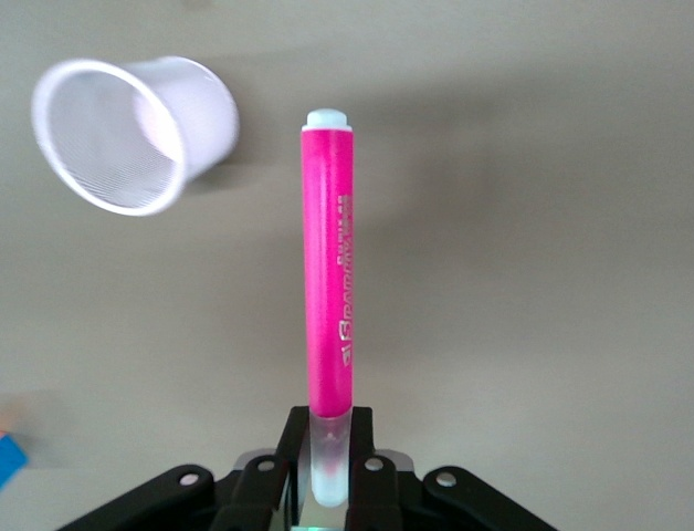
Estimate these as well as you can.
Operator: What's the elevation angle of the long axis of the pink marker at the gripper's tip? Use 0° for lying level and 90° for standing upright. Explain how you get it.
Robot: Ends: upper x=327, y=109; lower x=330, y=506
Axis, lower to upper (right, down, forward): [0.00, -0.97, -0.23]
Up: [-0.15, 0.48, -0.86]
Result: 16 degrees
